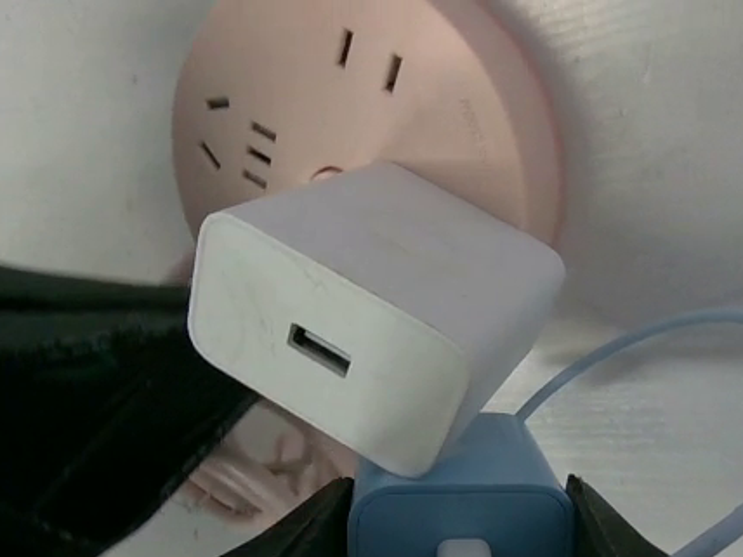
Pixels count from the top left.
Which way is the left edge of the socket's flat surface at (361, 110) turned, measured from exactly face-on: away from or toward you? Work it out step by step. Normal (right, down, forward): x=-0.52, y=0.30, z=-0.80
Result: Away from me
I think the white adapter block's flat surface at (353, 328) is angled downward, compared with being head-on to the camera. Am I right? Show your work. Normal (right, down, forward): x=-0.50, y=0.26, z=-0.83
Result: Yes
